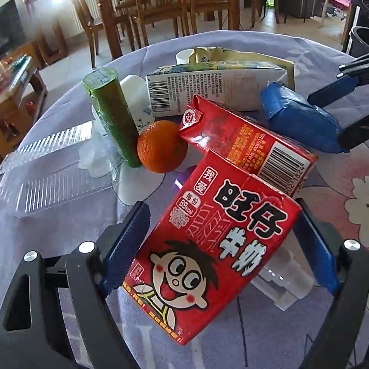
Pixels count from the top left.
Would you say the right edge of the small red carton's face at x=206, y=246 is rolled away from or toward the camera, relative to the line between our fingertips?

toward

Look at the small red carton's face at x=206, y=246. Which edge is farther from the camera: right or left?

left

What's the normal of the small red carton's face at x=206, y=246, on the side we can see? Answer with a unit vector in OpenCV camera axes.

[-0.43, -0.22, -0.88]

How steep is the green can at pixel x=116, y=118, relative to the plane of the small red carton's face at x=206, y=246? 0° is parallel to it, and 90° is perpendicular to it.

65 deg

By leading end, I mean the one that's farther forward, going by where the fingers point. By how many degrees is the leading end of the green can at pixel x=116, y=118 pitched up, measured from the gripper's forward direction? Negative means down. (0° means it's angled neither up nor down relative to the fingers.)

-59

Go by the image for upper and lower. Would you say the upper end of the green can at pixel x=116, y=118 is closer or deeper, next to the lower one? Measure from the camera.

closer

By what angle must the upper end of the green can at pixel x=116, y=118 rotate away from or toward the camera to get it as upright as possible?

turn it 4 deg toward the camera

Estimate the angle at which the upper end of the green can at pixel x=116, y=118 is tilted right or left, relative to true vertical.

1 deg right

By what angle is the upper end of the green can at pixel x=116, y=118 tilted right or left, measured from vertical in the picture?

23 deg left

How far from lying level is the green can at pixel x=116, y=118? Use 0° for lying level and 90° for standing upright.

86 deg

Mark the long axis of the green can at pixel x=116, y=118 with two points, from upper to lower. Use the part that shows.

x=97, y=68 and x=138, y=166

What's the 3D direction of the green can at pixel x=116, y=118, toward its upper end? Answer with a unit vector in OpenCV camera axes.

[-0.17, -0.56, -0.81]

